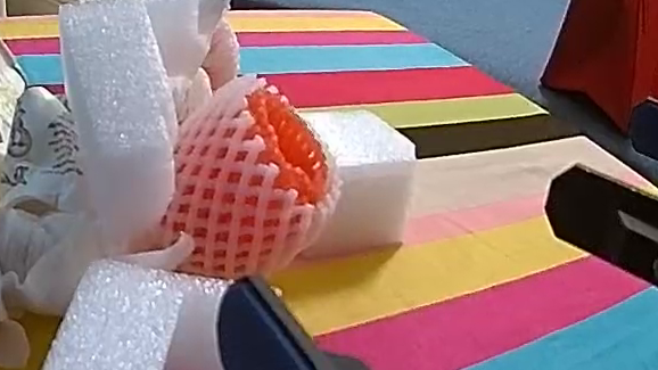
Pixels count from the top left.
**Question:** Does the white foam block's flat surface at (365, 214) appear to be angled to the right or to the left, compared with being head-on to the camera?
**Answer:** To the right

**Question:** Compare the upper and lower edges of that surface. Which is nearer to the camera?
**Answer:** The upper edge

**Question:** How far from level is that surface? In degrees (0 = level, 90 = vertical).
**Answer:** 88 degrees

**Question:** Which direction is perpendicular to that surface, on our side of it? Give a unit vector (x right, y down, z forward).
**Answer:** [0.53, 0.48, -0.70]

